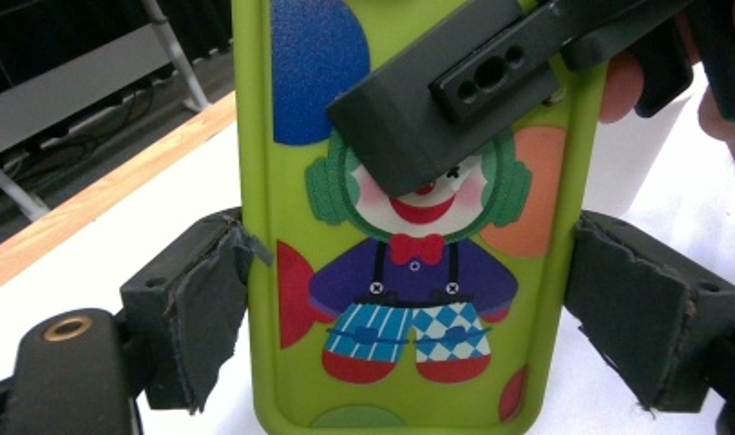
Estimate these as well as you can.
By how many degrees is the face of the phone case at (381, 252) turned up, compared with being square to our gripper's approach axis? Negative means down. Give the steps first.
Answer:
Normal (right, down, forward): (-0.01, 0.31, -0.95)
Fingers: (0.01, -0.30, 0.95)
Result: 0
